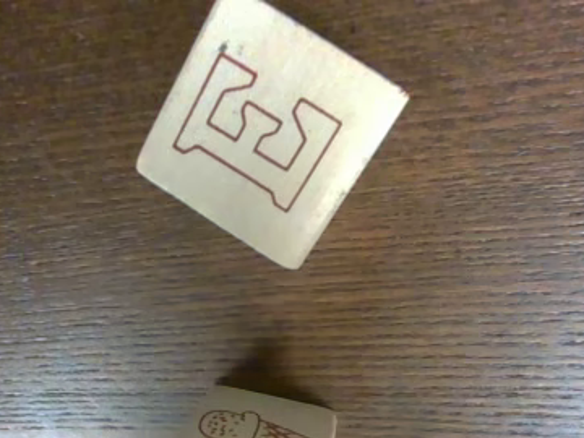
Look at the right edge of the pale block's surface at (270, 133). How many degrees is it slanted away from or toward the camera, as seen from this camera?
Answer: 10 degrees toward.
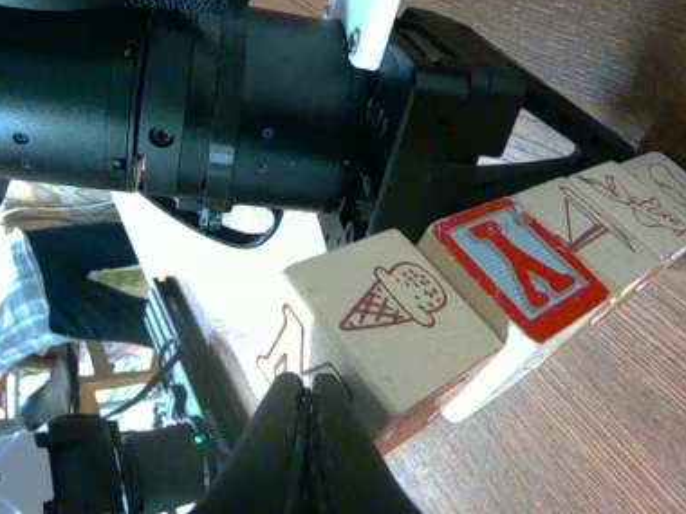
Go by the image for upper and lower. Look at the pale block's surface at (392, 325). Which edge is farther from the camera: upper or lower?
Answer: Upper.
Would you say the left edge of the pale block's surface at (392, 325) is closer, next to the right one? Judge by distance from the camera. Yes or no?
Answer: Yes.
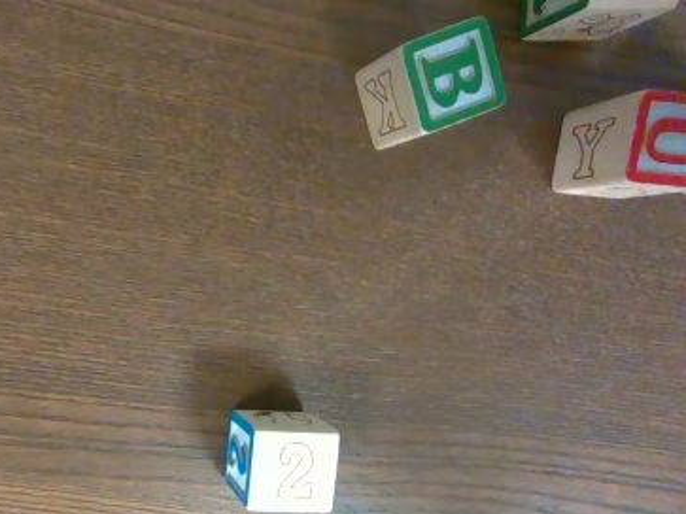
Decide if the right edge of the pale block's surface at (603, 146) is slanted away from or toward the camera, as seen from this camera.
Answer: Toward.
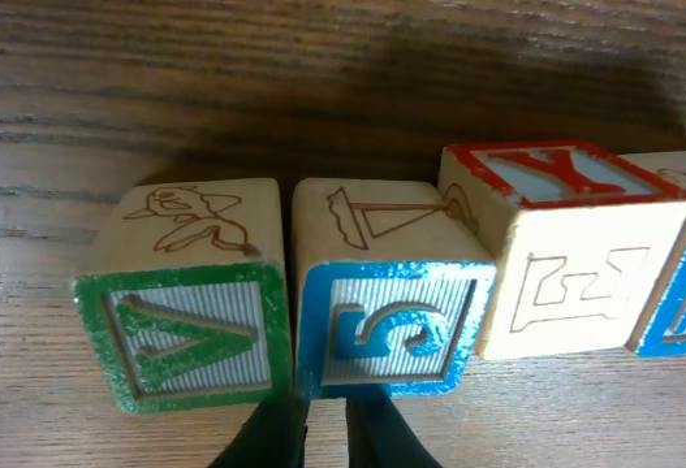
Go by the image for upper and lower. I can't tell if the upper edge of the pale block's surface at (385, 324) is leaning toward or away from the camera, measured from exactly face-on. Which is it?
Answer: Toward.
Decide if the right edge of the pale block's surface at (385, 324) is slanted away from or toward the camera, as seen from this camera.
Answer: Away.
